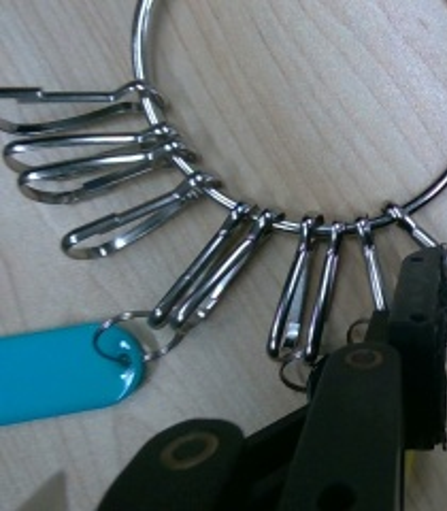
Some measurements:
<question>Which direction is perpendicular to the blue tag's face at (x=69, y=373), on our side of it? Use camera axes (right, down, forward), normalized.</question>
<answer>[-0.28, 0.02, -0.96]</answer>
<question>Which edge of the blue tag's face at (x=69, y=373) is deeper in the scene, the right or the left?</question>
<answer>the left edge</answer>
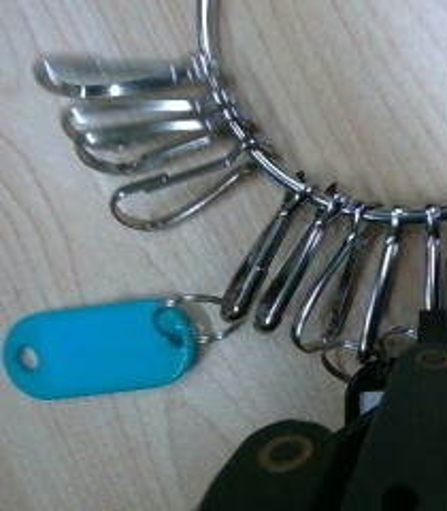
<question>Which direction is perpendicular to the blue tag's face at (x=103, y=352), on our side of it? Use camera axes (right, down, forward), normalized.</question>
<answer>[-0.40, 0.10, -0.91]</answer>
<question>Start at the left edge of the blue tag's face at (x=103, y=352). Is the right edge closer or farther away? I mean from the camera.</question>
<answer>closer</answer>
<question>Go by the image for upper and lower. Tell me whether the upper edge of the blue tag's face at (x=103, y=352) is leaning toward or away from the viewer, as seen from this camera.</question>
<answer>toward the viewer</answer>
